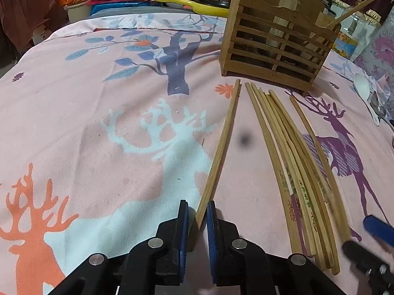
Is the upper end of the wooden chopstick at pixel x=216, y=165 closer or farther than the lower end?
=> farther
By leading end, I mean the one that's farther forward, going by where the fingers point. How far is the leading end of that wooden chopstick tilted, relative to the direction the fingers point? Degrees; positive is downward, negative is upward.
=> -38
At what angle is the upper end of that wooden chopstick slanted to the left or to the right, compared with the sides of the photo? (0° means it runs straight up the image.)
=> to the right by 17°
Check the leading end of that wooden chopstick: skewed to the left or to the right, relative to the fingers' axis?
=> to the right
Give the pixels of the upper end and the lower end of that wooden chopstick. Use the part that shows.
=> x=240, y=79 and x=189, y=250
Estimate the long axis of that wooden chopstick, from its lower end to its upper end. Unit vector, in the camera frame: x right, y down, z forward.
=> [0.29, -0.73, 0.62]
